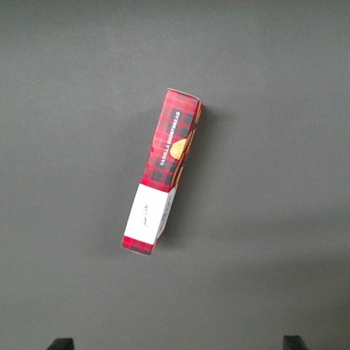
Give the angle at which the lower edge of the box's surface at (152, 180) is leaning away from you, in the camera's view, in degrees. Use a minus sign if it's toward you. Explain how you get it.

Normal (right, down, forward): (-0.10, 0.12, -0.99)
Result: 8

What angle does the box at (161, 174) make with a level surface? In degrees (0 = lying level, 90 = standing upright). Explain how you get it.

Ends: upper (187, 93); lower (137, 252)
Axis, lower to upper (right, down, forward): (0.31, -0.94, -0.16)
Up: (-0.13, 0.11, -0.99)
Result: 1°

